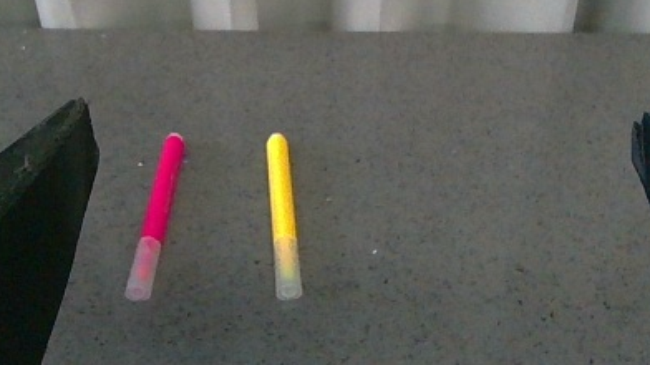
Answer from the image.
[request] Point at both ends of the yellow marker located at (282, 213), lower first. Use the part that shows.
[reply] (289, 299) and (276, 133)
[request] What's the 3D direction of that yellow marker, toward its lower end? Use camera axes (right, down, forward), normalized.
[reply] (0.12, 0.75, -0.66)
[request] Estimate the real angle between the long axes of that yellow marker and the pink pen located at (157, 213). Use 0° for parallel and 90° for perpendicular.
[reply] 6 deg
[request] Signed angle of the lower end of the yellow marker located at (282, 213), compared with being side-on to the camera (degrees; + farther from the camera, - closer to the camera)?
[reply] -40
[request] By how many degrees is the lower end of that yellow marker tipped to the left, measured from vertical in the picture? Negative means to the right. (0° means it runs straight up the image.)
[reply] -5
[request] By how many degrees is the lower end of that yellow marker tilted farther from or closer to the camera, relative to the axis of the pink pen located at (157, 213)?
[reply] Farther by 2 deg
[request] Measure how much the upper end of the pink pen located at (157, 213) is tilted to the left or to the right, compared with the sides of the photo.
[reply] Right by 14 deg
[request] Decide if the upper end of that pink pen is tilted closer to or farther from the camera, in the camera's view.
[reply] Farther
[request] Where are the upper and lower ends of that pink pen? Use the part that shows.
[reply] (177, 133) and (136, 300)
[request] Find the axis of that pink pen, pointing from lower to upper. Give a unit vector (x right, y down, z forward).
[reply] (-0.02, -0.73, 0.69)
